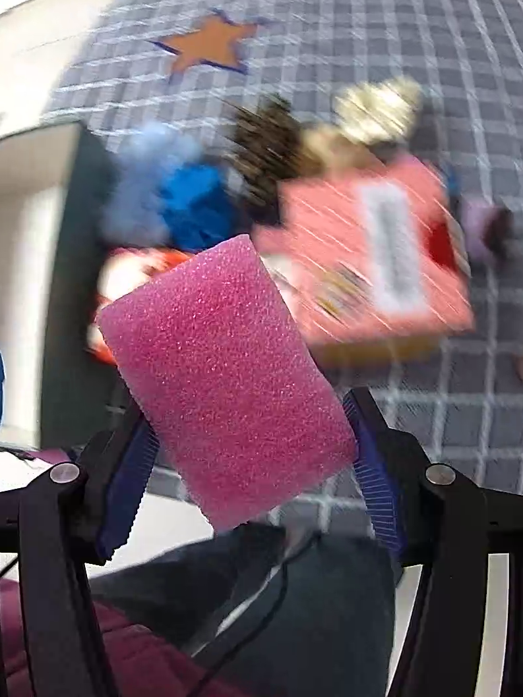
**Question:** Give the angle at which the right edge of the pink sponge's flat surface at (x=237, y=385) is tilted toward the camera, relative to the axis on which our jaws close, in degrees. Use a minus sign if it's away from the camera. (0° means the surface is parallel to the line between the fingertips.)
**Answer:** 2

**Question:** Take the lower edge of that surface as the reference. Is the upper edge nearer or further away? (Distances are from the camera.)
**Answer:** Nearer

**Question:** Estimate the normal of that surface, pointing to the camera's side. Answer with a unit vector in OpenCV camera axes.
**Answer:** x=-0.02, y=0.10, z=-1.00

